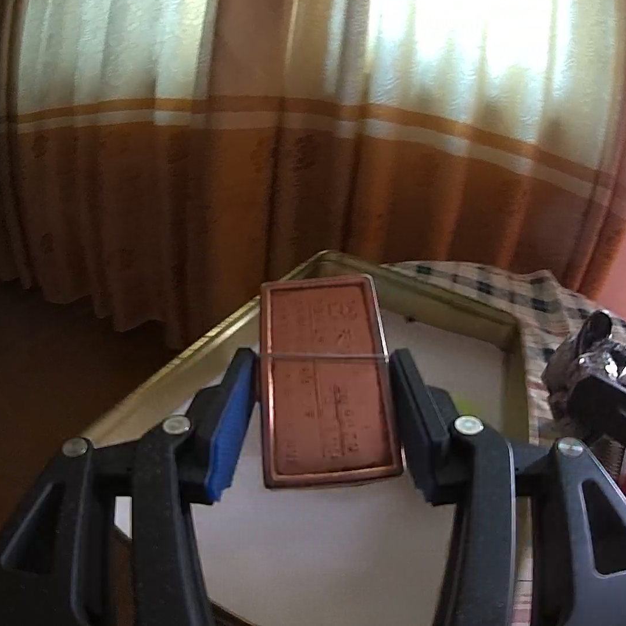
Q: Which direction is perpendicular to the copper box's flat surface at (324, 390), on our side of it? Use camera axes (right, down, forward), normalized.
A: [-0.02, -0.49, -0.87]
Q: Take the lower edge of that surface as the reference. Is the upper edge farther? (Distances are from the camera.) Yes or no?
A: yes
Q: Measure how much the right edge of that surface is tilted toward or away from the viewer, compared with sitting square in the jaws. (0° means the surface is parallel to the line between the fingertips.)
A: 1 degree toward
